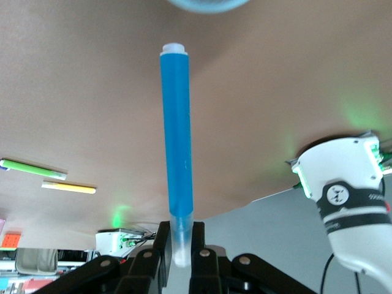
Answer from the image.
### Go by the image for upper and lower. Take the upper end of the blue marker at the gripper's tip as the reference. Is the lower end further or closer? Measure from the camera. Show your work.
Ends: lower (183, 266); upper (173, 43)
Axis, upper to lower (right, down, forward): [0.02, 0.97, 0.24]
Result: further

